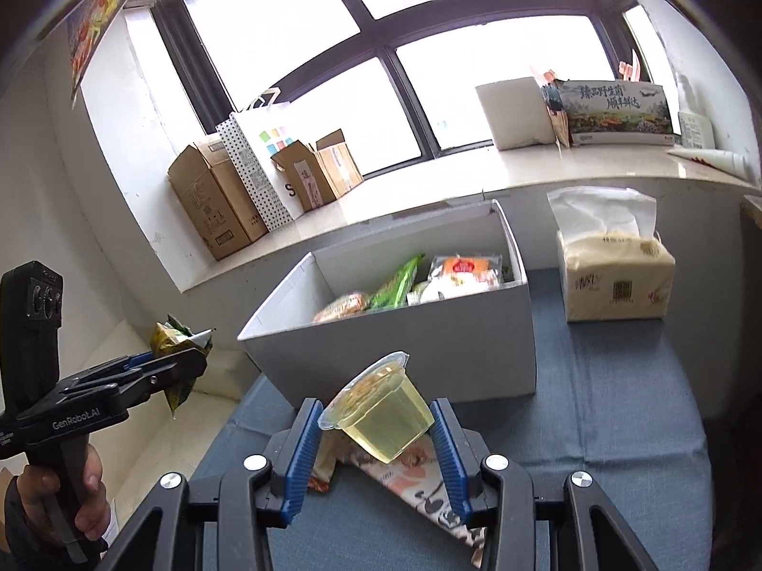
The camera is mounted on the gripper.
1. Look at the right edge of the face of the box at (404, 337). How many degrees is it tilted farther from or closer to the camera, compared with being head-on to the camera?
closer to the camera by 13°
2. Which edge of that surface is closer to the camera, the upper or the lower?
the upper edge
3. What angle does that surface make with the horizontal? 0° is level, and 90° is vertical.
89°
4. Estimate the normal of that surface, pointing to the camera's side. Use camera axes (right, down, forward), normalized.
x=-0.22, y=0.52, z=-0.83
